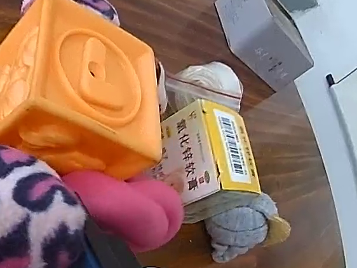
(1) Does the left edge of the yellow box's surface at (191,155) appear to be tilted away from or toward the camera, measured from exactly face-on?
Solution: away from the camera
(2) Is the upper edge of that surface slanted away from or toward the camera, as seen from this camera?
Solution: away from the camera
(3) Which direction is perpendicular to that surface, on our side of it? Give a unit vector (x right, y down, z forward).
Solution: [-0.68, -0.24, -0.69]
